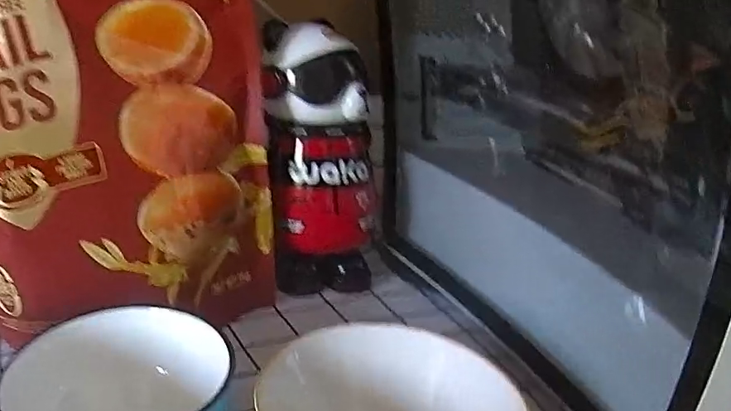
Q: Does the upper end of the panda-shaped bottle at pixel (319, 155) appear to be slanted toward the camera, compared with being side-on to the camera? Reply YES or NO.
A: YES
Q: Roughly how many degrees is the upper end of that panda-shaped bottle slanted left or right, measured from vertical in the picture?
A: Left by 3°
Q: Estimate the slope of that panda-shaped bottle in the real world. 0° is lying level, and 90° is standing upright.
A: 89°
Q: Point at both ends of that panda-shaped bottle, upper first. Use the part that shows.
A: (308, 19) and (322, 294)
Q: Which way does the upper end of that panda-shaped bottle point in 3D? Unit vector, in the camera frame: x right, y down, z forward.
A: (0.05, -0.95, -0.31)
